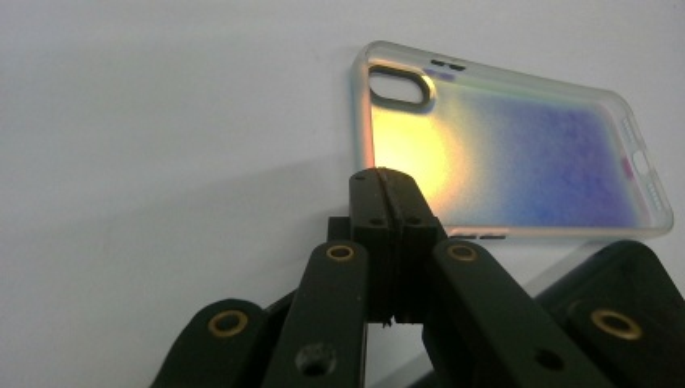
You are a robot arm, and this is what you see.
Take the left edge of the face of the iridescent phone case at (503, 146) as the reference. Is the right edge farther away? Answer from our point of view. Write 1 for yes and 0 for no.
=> 1
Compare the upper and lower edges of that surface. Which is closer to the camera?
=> lower
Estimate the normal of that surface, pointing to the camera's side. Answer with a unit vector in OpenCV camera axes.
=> (0.31, -0.30, -0.90)
